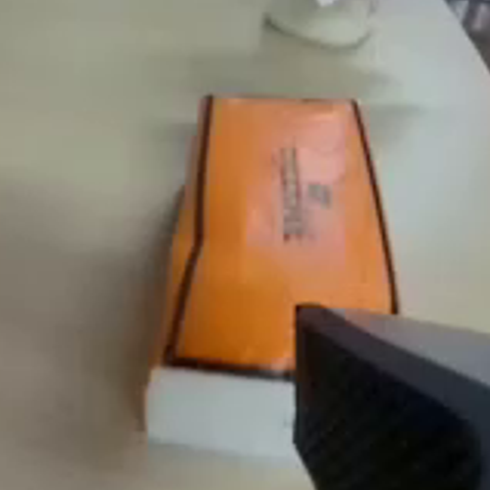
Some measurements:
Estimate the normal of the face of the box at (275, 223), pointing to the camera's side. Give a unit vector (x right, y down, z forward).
x=0.10, y=-0.56, z=-0.82

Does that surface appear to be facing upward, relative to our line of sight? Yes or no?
Yes

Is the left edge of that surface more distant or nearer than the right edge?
Nearer

